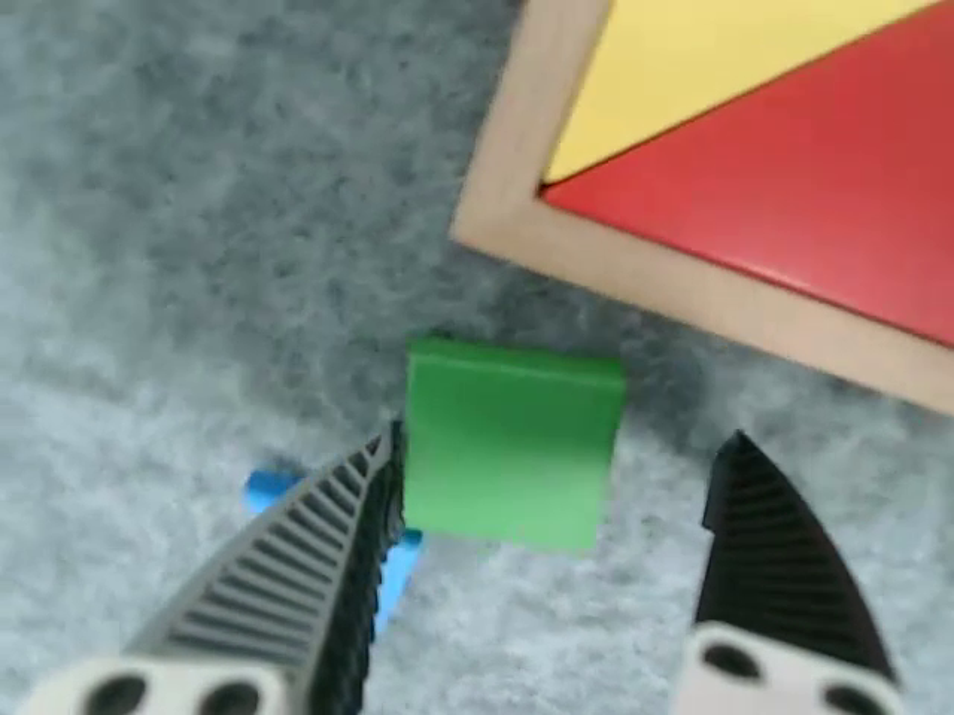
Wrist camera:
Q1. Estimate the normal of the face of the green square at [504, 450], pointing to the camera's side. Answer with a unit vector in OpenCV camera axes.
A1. [-0.05, 0.38, -0.92]

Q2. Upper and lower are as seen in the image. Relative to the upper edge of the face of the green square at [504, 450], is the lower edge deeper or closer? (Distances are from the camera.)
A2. deeper

